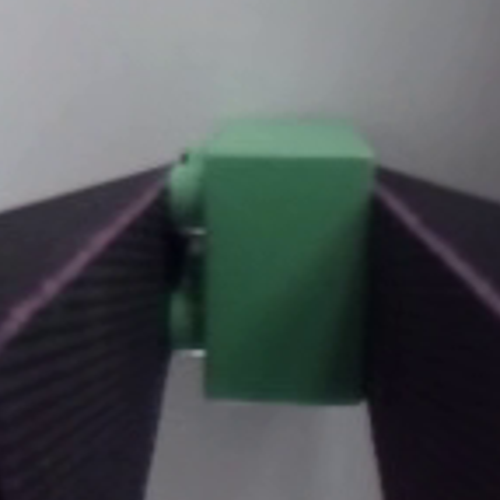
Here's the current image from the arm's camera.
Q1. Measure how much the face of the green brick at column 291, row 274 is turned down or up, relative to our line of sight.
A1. down by 22 degrees

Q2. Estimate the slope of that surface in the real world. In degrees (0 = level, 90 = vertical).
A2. 8 degrees

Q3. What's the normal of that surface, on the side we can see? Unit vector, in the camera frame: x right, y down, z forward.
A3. (-0.02, 0.35, -0.94)

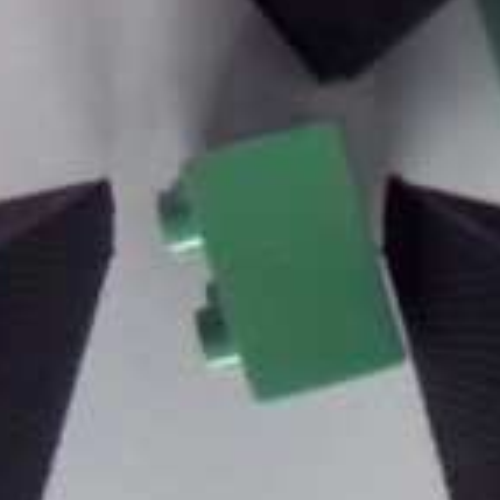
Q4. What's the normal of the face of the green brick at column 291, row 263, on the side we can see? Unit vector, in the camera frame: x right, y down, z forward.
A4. (-0.07, 0.20, -0.98)

